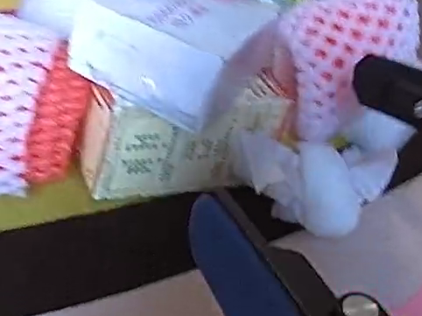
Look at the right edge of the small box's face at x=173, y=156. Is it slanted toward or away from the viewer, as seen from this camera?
Away from the viewer
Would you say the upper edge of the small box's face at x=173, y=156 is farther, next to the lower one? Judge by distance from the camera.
No
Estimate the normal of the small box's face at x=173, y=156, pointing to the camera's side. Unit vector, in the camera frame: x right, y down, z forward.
x=0.45, y=0.62, z=-0.65
